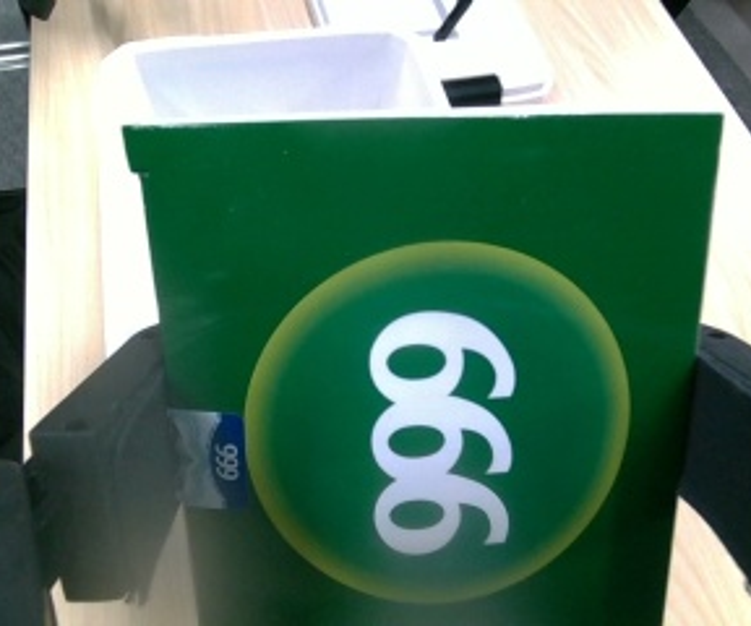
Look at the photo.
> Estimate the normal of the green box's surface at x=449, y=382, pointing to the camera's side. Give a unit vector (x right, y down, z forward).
(0.01, 0.26, -0.97)
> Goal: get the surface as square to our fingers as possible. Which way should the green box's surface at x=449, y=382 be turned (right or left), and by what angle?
0°
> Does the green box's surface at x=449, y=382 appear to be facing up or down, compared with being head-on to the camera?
down
